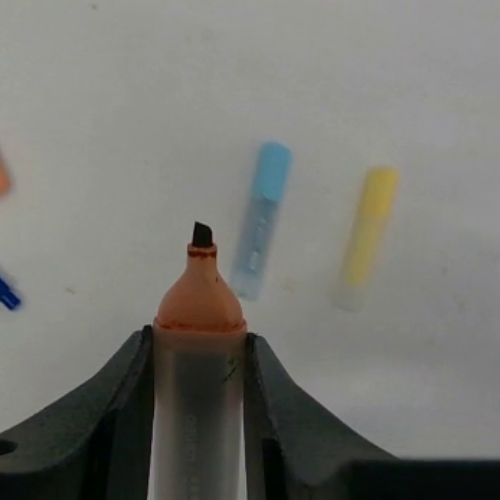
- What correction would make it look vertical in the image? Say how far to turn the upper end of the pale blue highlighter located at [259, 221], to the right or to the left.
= turn it left by 14°
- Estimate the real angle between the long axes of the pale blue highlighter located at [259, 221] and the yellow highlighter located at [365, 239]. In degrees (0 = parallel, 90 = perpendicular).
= 3°
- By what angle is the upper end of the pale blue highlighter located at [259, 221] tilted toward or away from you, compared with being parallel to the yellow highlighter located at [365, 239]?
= 0°
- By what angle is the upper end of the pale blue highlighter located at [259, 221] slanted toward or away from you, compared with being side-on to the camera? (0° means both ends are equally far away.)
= away by 11°
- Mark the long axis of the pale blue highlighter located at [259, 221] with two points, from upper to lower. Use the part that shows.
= [279, 142] and [240, 297]
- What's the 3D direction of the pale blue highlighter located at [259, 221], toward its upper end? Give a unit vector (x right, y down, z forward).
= x=0.24, y=-0.96, z=0.13
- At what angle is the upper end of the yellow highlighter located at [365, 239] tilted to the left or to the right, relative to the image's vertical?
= right by 16°
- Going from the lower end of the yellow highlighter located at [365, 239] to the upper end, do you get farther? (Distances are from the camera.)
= yep
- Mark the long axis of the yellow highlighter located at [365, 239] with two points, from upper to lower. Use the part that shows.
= [386, 166] and [345, 309]
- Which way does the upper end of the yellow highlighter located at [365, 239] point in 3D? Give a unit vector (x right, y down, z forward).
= x=0.29, y=-0.95, z=0.14
